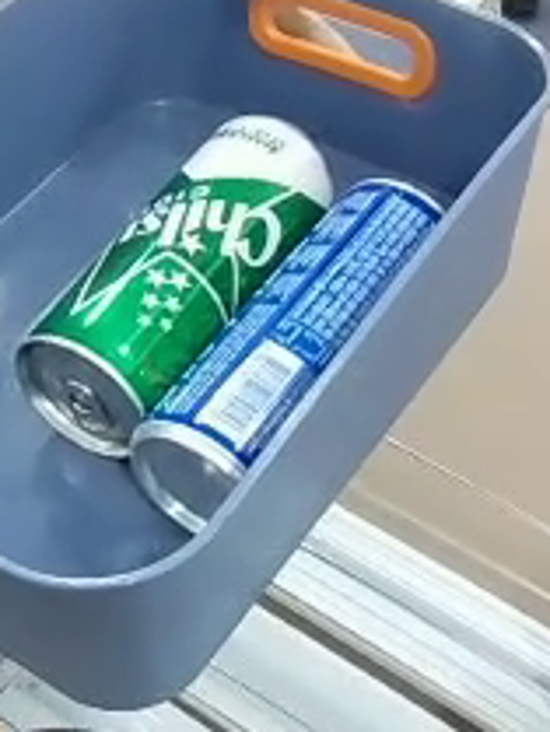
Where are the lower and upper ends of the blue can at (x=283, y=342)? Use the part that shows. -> (x=150, y=500) and (x=416, y=184)
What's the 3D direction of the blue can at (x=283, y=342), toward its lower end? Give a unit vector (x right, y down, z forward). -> [-0.54, 0.64, -0.55]
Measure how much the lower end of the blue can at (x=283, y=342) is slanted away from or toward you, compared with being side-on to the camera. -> 35 degrees toward me
